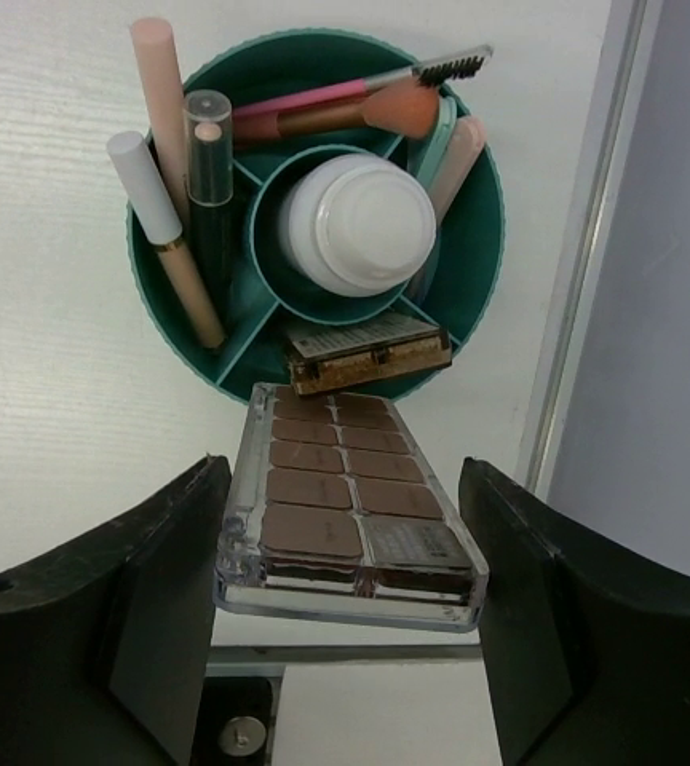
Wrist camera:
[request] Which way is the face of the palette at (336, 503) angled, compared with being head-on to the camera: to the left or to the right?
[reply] To the right.
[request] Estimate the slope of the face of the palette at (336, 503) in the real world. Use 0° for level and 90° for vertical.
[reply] 89°.
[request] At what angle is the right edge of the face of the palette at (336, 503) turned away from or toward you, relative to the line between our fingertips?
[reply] 8° away from me.
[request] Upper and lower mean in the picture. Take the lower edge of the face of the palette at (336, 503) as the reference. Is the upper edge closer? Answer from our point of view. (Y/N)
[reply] N
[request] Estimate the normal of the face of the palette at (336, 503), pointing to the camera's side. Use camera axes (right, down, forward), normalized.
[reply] x=0.13, y=-0.96, z=-0.24
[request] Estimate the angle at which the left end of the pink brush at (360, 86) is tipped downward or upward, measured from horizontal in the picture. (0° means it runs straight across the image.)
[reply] 12° downward.
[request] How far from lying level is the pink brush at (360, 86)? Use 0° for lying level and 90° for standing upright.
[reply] 38°.
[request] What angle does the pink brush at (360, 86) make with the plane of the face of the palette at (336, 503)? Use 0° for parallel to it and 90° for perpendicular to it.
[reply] 12°.
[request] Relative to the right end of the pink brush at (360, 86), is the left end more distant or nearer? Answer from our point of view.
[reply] More distant.
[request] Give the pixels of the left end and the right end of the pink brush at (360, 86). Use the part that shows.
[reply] (233, 114) and (492, 58)
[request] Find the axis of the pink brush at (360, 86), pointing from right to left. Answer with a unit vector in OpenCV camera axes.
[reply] x=-0.89, y=-0.02, z=0.46
